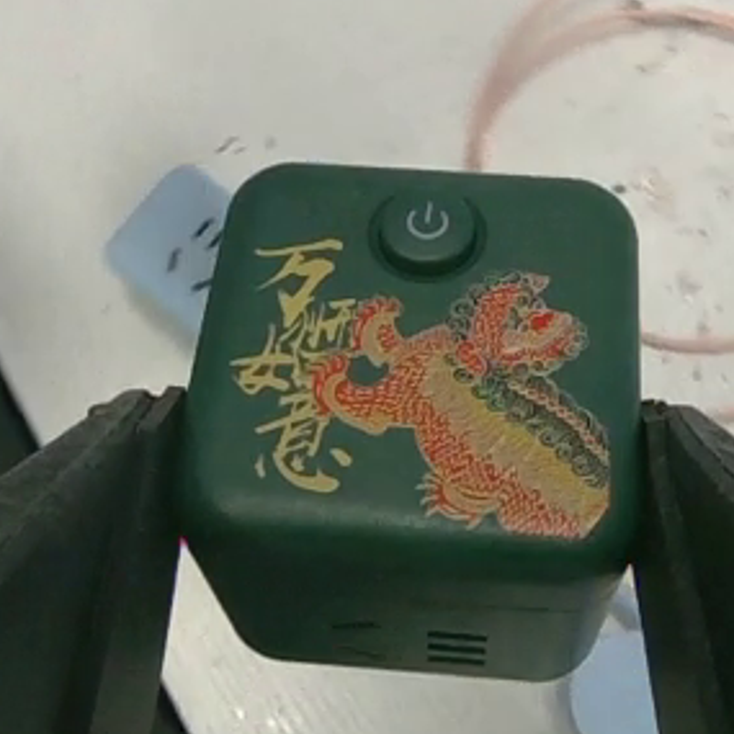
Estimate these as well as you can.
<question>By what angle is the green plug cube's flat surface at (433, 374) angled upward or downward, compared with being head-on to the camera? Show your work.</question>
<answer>Normal (right, down, forward): x=-0.06, y=-0.49, z=-0.87
Result: upward by 29°</answer>
